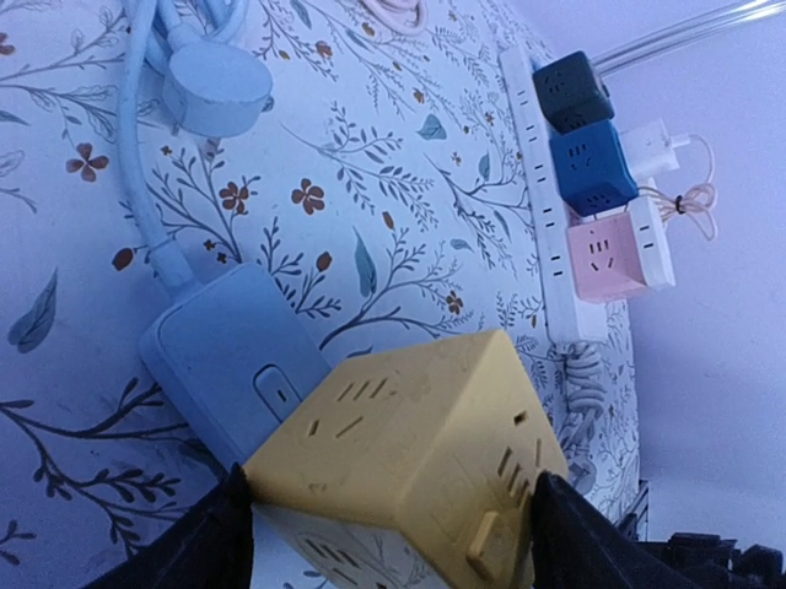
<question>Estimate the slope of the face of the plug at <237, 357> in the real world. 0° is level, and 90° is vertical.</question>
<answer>3°</answer>
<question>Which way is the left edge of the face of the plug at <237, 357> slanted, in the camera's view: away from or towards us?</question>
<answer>towards us</answer>
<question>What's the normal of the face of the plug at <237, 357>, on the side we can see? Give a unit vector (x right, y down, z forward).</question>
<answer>x=0.68, y=-0.22, z=-0.70</answer>
